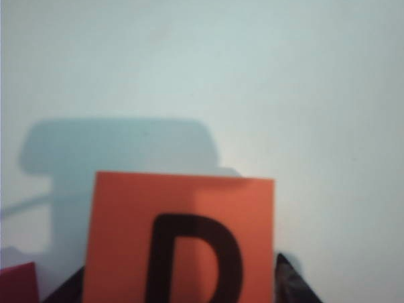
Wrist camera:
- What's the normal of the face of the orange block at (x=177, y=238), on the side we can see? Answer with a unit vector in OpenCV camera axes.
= (-0.02, -0.16, -0.99)
